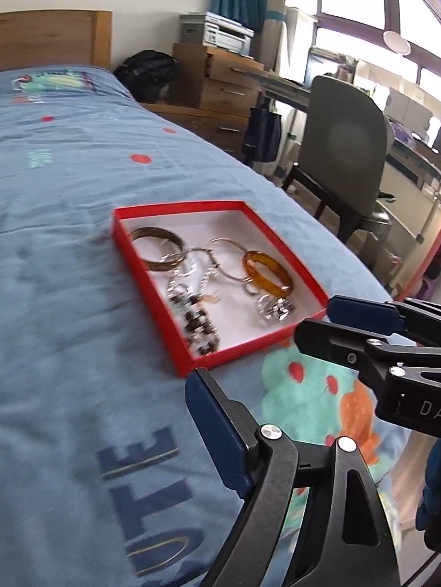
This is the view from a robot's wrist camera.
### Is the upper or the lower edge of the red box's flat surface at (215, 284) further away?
Upper

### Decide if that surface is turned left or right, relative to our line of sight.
Right

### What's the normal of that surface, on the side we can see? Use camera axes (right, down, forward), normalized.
x=0.34, y=-0.65, z=-0.68

